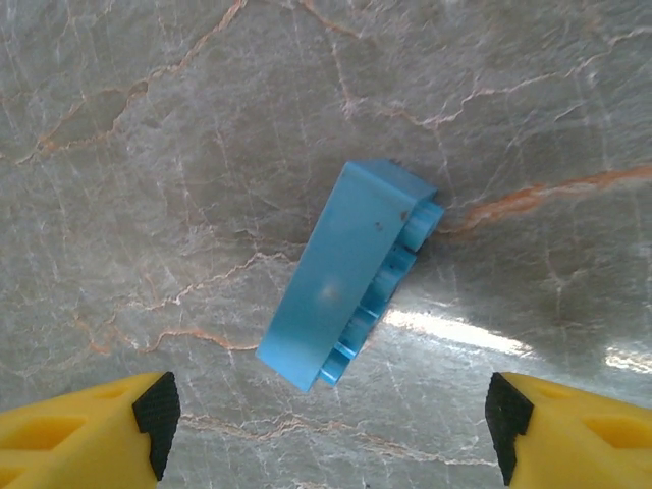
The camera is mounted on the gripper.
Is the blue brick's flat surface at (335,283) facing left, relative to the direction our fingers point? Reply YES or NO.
YES
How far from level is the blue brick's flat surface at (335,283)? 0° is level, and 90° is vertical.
1°
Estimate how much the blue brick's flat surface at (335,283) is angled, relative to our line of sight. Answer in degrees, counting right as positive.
-24
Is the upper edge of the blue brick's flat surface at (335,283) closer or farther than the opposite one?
Closer
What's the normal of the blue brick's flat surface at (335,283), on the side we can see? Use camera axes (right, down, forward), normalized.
x=-0.41, y=0.23, z=-0.88
